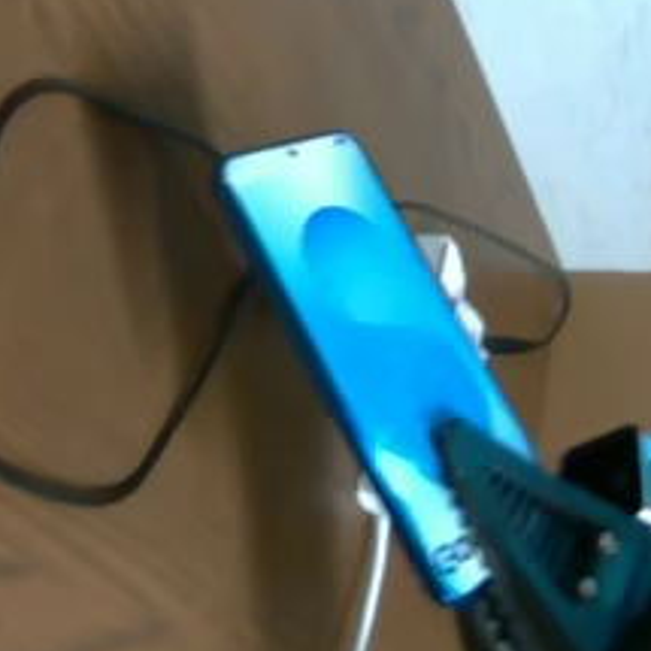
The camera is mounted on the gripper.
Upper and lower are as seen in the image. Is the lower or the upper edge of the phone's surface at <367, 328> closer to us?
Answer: The lower edge
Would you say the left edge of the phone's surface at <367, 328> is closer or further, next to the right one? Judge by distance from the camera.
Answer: Closer
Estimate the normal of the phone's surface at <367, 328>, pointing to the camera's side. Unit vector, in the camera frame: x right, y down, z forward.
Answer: x=0.59, y=-0.38, z=-0.71
